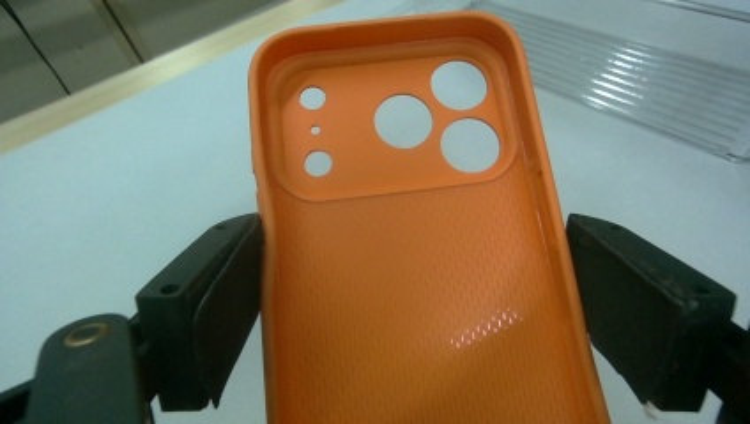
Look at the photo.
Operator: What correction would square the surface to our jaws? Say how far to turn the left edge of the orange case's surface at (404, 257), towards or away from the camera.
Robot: Turn it towards the camera by 1°
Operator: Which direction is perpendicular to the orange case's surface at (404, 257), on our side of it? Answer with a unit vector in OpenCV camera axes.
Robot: x=-0.02, y=-0.22, z=-0.97
